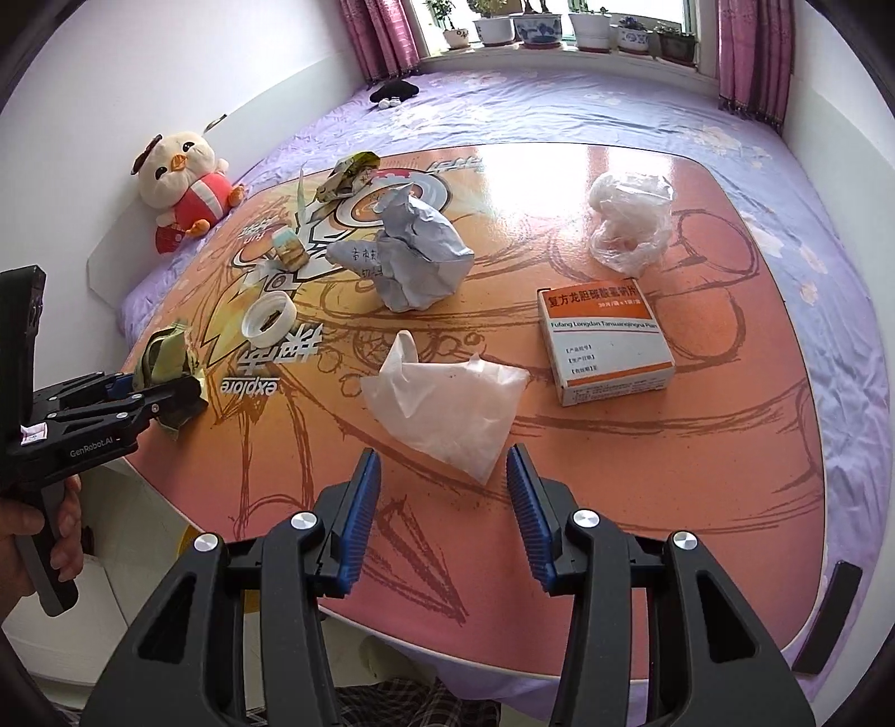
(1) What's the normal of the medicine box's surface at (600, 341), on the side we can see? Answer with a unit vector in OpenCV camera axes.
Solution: (-0.23, -0.50, -0.83)
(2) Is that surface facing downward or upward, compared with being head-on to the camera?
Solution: Up.
